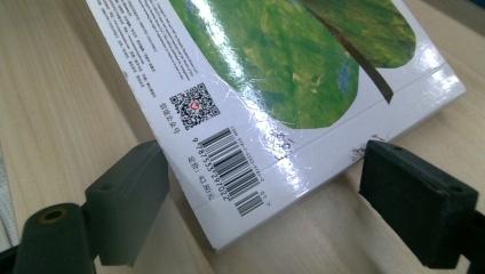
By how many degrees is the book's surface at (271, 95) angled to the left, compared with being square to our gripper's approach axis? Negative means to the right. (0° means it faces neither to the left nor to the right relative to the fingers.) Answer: -4
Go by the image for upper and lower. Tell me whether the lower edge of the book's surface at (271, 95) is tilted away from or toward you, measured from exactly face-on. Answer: Toward.
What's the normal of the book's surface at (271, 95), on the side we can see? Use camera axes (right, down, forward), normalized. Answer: x=0.07, y=-0.24, z=-0.97
